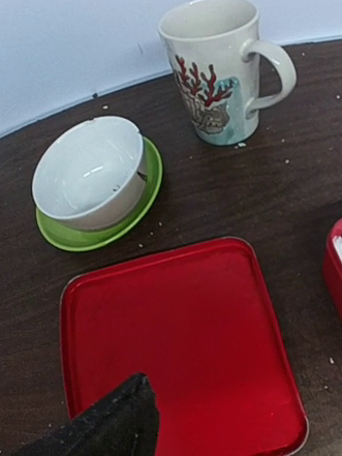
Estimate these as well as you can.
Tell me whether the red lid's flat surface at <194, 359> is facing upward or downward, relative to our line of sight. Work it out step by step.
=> Normal (right, down, forward): x=-0.30, y=-0.49, z=-0.82
Result: upward
